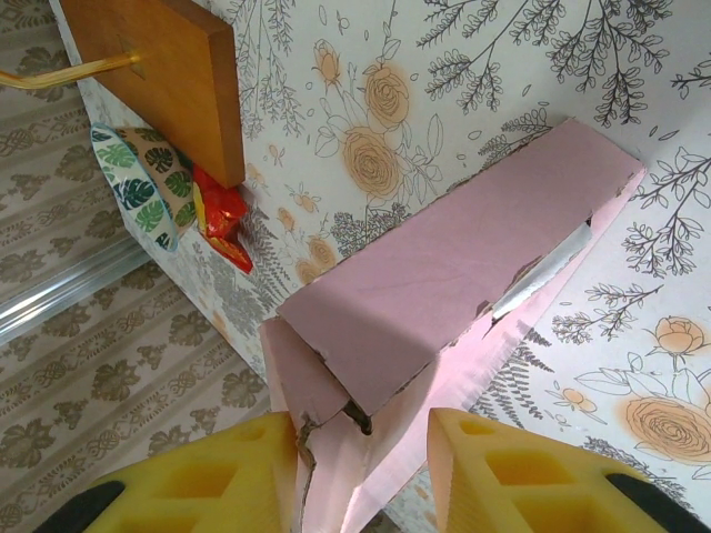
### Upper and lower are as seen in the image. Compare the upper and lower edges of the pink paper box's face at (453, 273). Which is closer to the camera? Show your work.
Normal (right, down, forward): [0.11, -0.61, -0.78]
Result: lower

